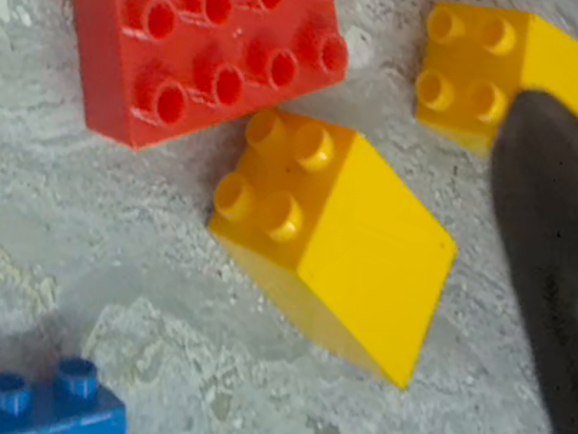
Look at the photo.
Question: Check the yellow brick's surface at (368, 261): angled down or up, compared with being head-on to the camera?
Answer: Down.

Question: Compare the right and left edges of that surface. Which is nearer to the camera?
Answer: The left edge.

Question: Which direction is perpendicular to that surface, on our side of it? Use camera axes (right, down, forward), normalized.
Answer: [0.66, 0.19, -0.73]

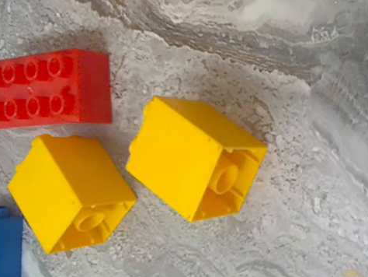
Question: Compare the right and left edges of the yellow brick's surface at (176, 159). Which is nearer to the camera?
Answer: The right edge.

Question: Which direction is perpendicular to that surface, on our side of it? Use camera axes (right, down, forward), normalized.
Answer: [-0.65, -0.02, -0.76]

